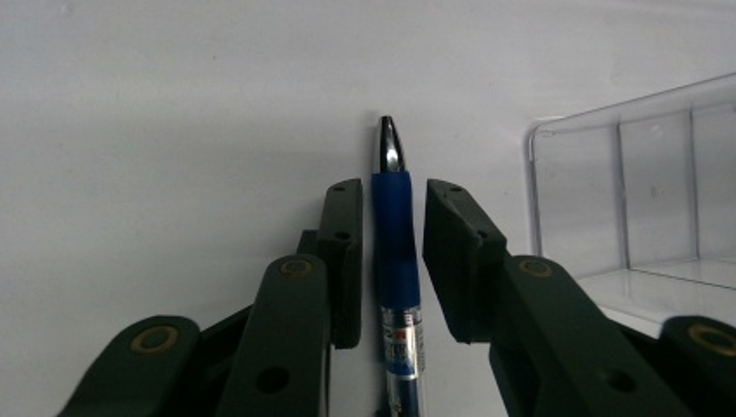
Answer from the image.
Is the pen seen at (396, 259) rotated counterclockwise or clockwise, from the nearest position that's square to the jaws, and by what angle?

Counterclockwise by 6°.

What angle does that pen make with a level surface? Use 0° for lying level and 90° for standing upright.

1°.

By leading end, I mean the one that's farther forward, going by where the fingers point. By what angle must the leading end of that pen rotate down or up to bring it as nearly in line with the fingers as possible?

Turn it down by 73°.

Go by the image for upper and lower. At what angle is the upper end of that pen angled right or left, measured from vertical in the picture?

Left by 5°.

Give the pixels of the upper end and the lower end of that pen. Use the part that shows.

(383, 117) and (409, 416)

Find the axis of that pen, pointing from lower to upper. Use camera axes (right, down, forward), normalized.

(-0.09, -1.00, -0.03)

